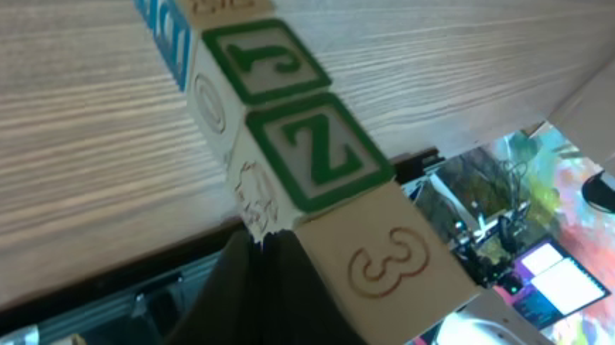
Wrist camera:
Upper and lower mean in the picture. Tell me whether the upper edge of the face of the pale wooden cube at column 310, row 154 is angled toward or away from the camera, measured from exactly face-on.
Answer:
Away from the camera.
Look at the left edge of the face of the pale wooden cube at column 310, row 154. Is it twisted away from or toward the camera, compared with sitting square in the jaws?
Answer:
Toward the camera.
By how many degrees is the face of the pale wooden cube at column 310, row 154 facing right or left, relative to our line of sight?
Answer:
Right by 21°.
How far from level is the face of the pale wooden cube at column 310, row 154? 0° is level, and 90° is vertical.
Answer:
88°.
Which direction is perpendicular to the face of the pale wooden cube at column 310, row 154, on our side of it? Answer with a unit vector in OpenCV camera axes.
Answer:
x=0.29, y=-0.51, z=-0.81
